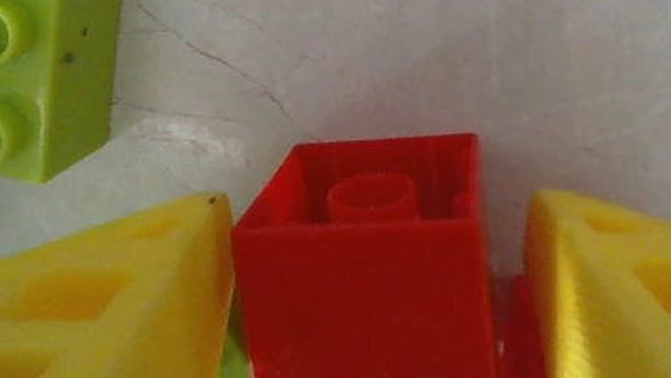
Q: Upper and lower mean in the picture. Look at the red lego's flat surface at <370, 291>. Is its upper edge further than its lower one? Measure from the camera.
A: no
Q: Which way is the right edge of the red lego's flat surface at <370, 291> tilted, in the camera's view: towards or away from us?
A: towards us
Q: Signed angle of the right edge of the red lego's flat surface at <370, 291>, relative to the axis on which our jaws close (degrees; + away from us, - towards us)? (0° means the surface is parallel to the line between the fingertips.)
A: -7
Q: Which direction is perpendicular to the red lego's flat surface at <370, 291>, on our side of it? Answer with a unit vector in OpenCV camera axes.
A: (-0.18, 0.39, -0.90)
